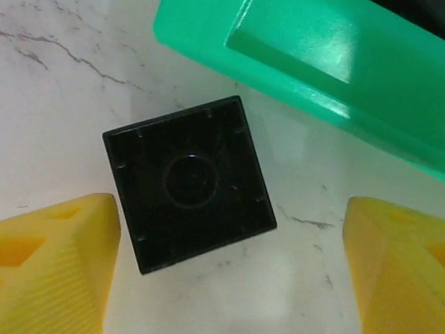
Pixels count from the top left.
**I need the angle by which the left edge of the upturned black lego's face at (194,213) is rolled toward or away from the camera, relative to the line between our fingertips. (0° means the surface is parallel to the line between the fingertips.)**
8 degrees toward

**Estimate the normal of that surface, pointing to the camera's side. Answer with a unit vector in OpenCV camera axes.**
x=0.11, y=0.01, z=-0.99

